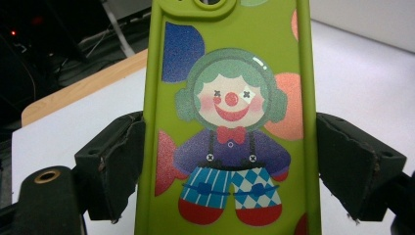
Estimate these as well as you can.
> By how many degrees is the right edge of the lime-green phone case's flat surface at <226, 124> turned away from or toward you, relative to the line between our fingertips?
1° toward me
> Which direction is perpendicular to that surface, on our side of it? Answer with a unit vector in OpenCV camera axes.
x=-0.02, y=-0.16, z=-0.99
